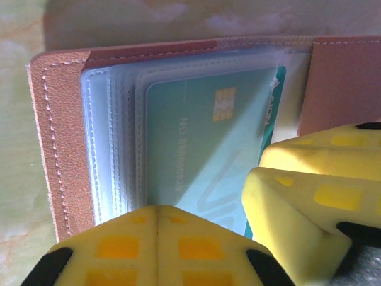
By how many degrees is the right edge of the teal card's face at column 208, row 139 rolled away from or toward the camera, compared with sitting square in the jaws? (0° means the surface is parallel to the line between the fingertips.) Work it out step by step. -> Normal (right, down, forward): x=0.53, y=0.43, z=-0.73
Line between the fingertips: x=0.99, y=0.01, z=0.11
Result: 26 degrees away from the camera
